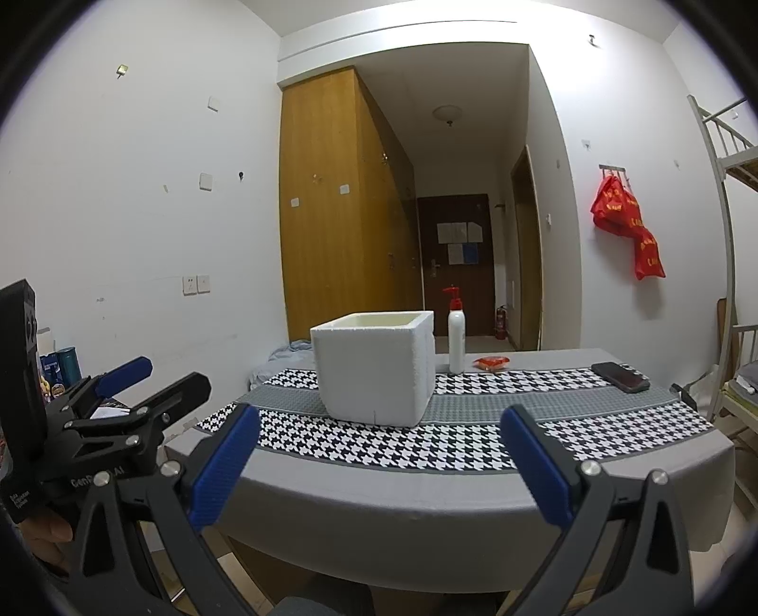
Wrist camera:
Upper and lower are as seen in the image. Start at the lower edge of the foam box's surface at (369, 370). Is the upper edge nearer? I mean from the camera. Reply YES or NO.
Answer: YES
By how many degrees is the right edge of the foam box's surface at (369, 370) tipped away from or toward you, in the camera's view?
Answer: 22 deg toward.
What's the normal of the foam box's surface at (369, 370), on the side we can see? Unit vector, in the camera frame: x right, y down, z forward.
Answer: (-0.33, 0.12, -0.94)
